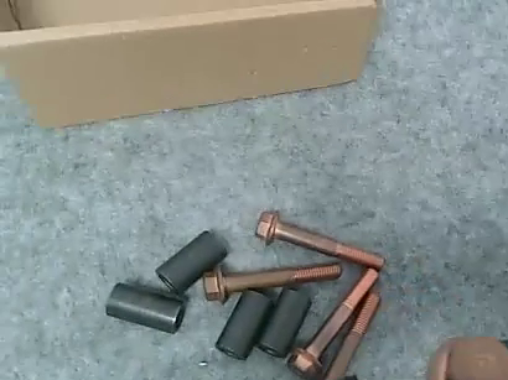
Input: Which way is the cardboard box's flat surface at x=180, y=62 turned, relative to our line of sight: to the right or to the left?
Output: To the right
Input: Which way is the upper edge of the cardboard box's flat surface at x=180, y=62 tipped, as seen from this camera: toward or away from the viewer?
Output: Toward the viewer
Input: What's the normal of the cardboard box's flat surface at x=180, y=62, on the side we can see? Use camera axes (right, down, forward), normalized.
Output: x=0.23, y=0.84, z=-0.49
